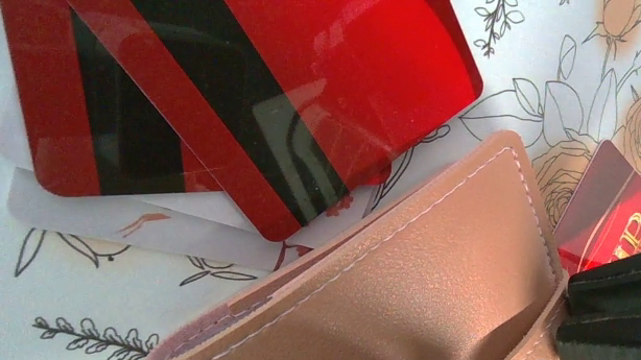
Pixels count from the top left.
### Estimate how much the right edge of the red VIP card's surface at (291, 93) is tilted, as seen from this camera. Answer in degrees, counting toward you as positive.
-14

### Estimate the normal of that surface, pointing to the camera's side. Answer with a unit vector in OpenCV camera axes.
[0.29, 0.13, -0.95]

